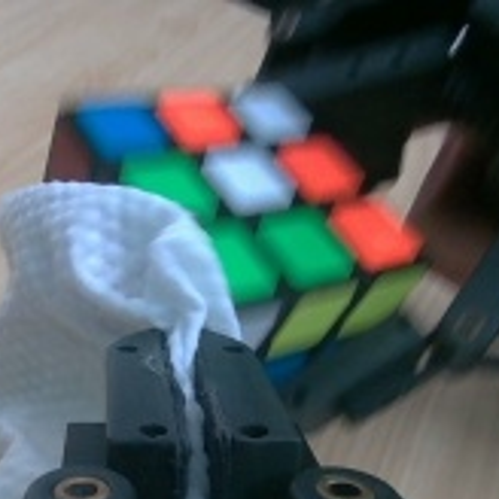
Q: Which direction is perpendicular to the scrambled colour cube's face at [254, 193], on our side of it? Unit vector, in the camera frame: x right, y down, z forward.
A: (0.36, -0.69, -0.63)
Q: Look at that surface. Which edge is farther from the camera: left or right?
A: Right
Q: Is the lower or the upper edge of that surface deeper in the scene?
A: Upper
